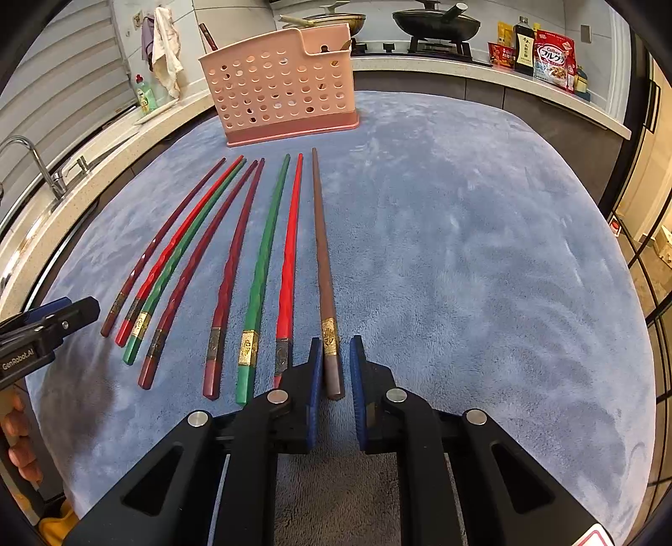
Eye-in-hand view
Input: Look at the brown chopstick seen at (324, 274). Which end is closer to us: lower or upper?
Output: the lower end
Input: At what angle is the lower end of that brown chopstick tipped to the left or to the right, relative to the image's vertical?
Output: 5° to the right
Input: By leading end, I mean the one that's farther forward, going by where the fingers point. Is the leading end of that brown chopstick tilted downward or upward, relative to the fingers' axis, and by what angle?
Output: 38° upward
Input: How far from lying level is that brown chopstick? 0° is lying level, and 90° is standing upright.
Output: 0°
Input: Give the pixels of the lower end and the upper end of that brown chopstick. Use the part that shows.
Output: (336, 400) and (314, 148)
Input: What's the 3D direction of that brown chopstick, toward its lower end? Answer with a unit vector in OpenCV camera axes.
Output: (0.09, 0.78, -0.62)
